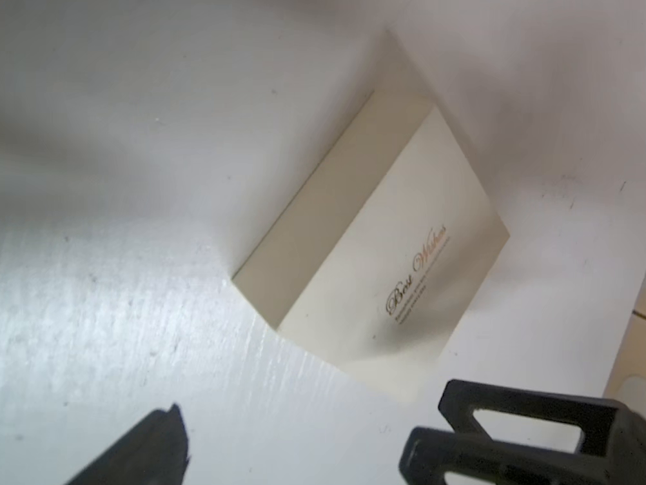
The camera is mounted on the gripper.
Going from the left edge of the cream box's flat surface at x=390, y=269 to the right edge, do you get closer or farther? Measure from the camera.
Farther
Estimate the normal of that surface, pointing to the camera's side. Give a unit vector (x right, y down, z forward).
[0.57, 0.36, -0.74]
